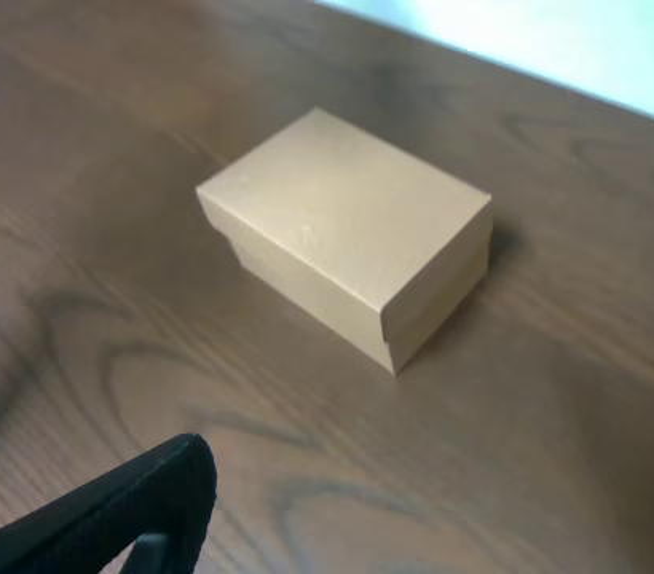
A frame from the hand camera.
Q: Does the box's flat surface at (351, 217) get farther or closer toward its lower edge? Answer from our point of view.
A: Closer.
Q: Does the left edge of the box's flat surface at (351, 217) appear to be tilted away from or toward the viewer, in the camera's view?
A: Away.
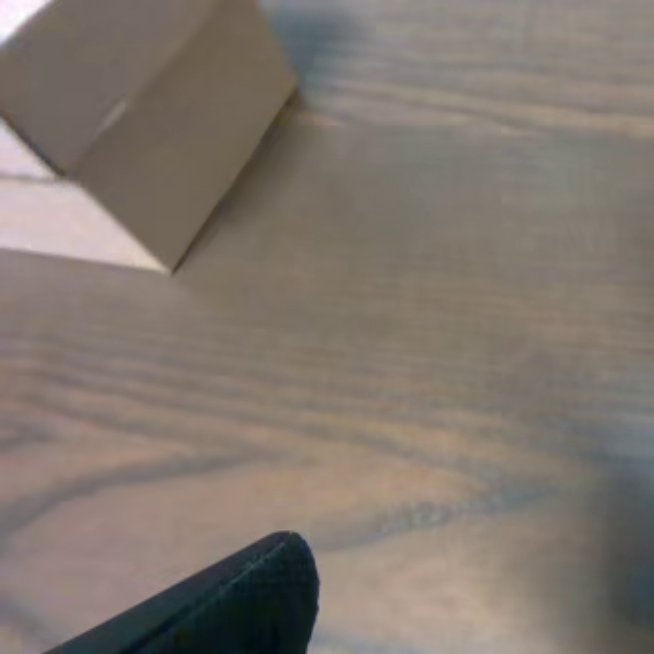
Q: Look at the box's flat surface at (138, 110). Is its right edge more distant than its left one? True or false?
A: True.
